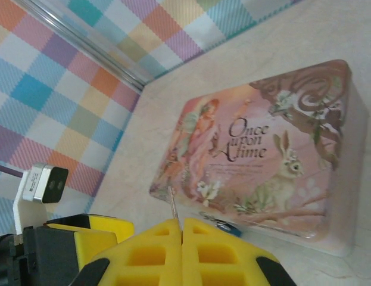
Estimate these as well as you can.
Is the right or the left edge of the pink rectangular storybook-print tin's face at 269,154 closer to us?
right

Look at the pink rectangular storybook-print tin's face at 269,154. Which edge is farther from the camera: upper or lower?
upper

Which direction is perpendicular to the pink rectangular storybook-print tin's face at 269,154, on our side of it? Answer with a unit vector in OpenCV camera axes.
[-0.69, -0.46, -0.55]

